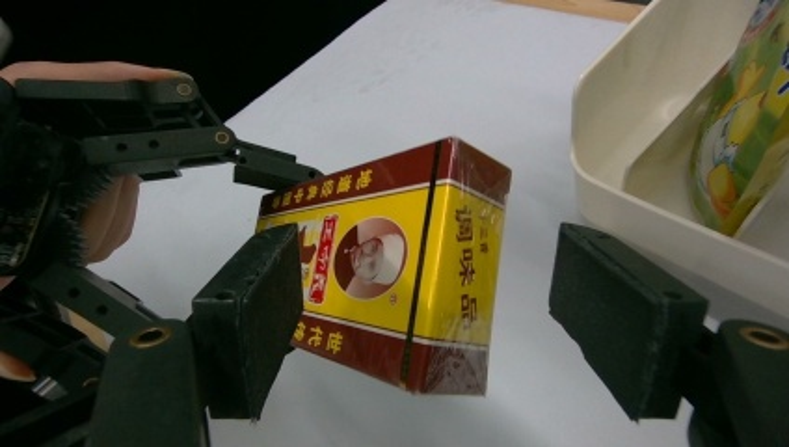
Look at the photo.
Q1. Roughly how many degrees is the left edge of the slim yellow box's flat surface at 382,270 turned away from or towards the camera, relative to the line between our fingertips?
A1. 47° away

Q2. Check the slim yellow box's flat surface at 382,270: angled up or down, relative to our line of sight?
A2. up

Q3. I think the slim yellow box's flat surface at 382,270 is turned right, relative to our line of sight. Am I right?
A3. no

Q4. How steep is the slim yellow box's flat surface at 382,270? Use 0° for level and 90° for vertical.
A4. 33°

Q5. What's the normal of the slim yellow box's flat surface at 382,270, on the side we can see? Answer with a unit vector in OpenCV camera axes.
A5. (-0.72, -0.25, -0.64)

